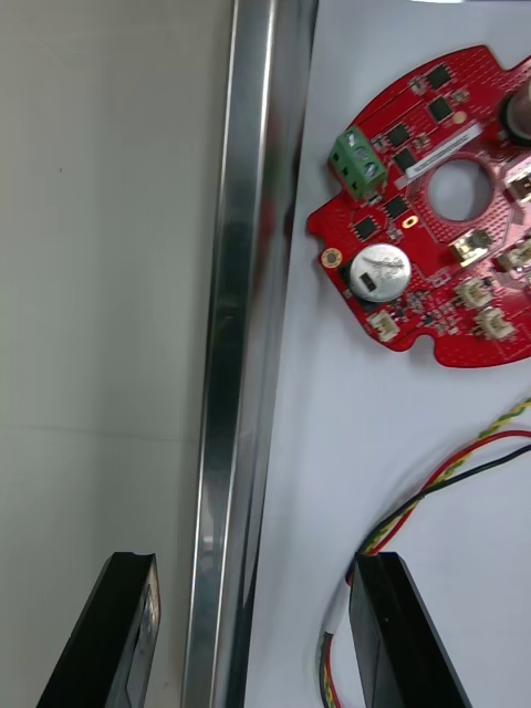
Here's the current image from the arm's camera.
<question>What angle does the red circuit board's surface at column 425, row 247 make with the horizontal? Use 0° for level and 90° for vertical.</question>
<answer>9 degrees</answer>
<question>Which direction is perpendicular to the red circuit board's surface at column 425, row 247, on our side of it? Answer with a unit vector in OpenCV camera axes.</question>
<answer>x=-0.13, y=0.10, z=-0.99</answer>
